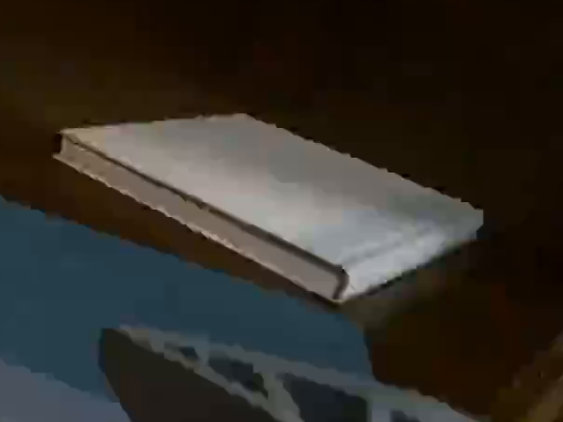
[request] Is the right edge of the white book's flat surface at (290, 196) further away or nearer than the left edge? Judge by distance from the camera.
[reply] further away
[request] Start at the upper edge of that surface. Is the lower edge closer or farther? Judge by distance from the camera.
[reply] closer
